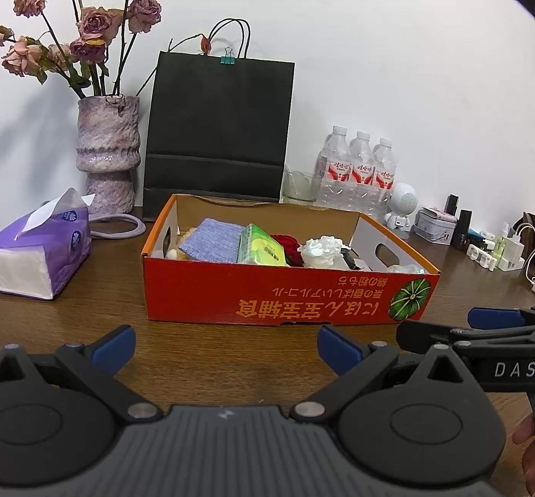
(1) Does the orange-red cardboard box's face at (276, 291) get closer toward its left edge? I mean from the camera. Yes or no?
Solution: Yes
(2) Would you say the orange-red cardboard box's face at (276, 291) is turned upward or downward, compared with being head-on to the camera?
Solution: Downward
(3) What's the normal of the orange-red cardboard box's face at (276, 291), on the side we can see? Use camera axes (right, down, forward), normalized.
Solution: x=0.17, y=0.46, z=-0.87
